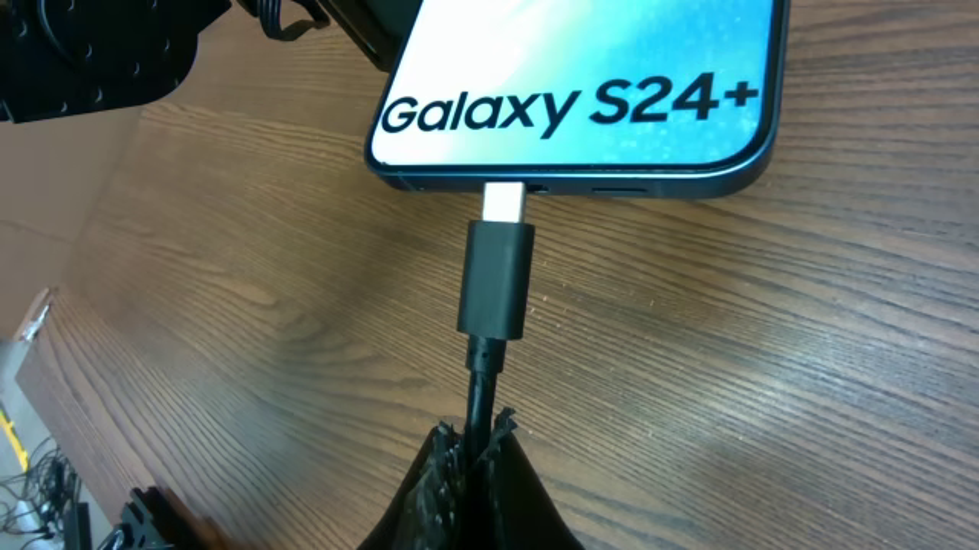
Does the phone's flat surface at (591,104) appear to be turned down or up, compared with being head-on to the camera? Up.
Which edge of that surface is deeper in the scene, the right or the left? Left.
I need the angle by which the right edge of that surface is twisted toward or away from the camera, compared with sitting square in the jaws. Toward by 24 deg.
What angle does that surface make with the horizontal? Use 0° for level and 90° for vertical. 6 deg.
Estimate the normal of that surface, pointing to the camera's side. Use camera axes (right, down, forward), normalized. (-0.40, -0.33, -0.85)
